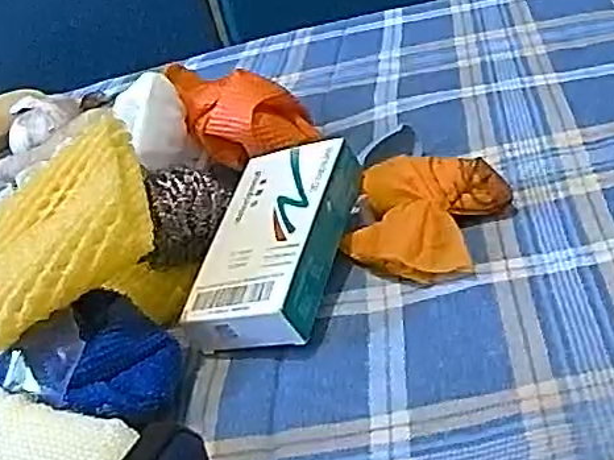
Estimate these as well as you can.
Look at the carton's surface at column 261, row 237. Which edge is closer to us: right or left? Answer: The right edge.
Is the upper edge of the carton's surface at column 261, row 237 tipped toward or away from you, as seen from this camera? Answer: Away from me.
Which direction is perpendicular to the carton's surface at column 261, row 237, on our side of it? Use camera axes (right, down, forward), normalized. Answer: (-0.48, -0.66, -0.58)
